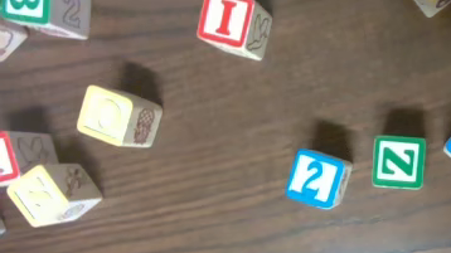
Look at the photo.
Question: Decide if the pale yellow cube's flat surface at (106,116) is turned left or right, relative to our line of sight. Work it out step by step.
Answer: Normal (right, down, forward): (-0.42, -0.05, -0.91)
Result: Left.

